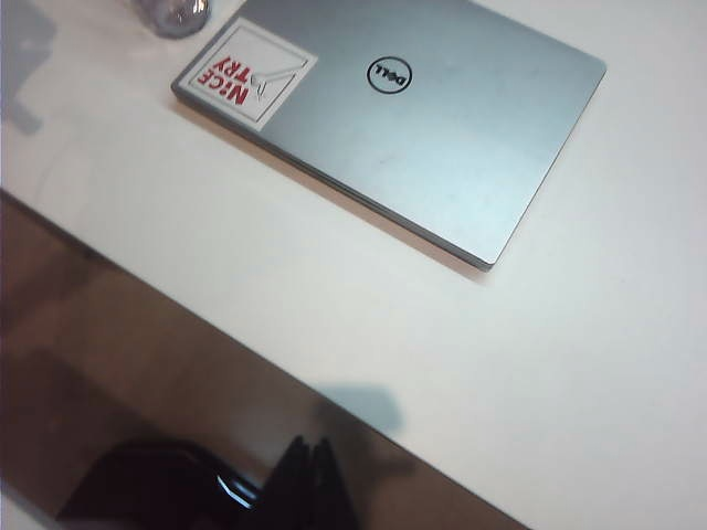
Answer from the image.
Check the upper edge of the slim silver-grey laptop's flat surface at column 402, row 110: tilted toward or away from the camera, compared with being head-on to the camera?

away

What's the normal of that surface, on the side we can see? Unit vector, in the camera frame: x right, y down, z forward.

x=-0.03, y=-0.34, z=-0.94

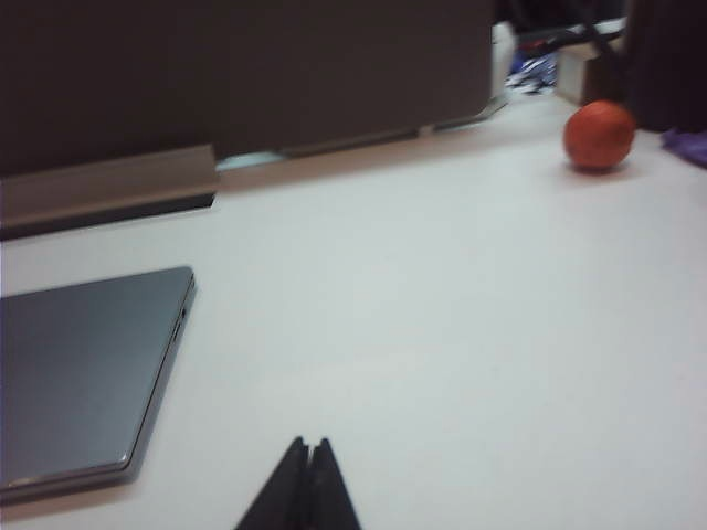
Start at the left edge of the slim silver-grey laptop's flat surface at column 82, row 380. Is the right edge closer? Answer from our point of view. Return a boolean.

true

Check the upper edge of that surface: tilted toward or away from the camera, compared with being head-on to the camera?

away

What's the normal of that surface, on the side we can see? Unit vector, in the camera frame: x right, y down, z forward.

x=-0.13, y=-0.84, z=-0.53

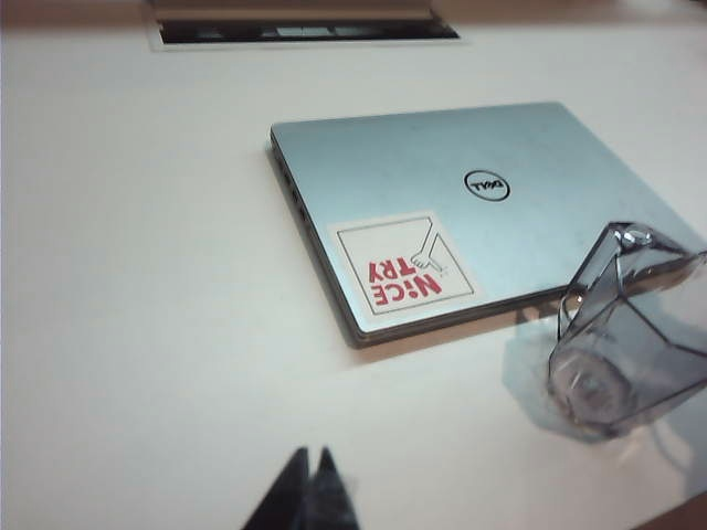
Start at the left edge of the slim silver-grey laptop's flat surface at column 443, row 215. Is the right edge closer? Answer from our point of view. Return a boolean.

false

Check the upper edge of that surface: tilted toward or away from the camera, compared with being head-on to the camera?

away

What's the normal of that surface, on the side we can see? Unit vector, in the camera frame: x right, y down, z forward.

x=0.15, y=-0.65, z=-0.74

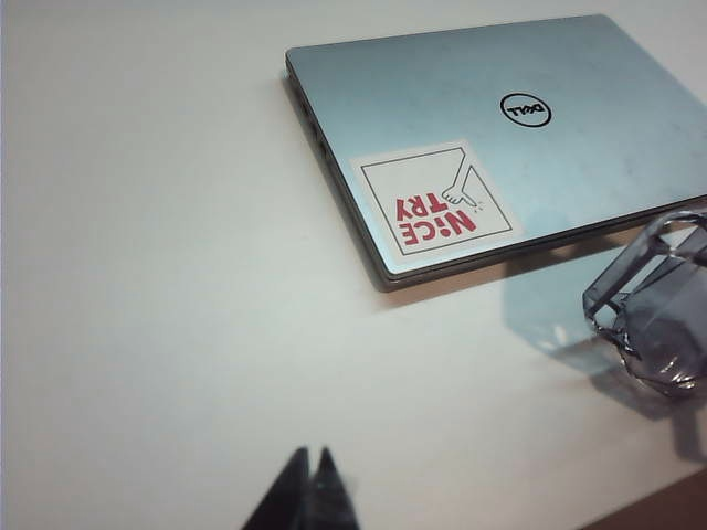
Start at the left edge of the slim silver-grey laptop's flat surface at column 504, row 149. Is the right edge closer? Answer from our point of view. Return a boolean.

false

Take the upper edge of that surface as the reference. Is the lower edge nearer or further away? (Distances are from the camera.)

nearer

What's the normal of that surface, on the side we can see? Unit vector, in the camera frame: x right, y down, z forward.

x=0.09, y=-0.56, z=-0.82

